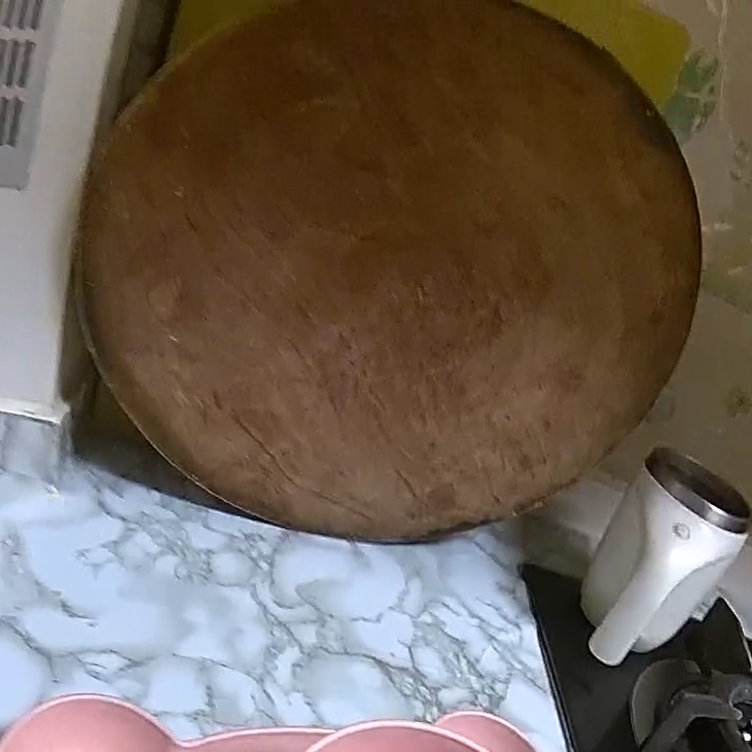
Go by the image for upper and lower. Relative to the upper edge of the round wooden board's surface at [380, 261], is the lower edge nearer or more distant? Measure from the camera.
more distant

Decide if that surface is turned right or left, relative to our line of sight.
right

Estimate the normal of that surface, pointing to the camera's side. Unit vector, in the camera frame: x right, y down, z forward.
(0.15, 0.44, -0.88)

